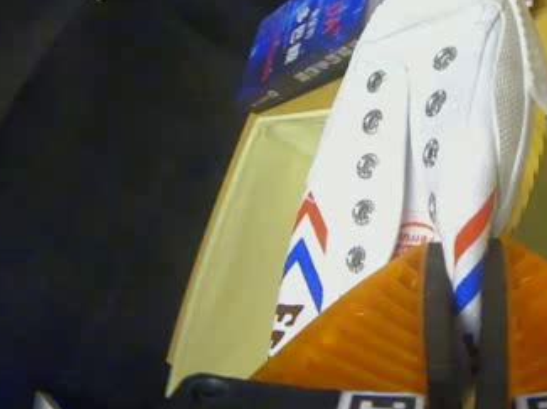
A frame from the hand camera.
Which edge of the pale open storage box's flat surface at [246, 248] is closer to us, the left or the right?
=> left
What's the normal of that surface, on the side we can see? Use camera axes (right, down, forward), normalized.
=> [0.57, 0.02, -0.82]
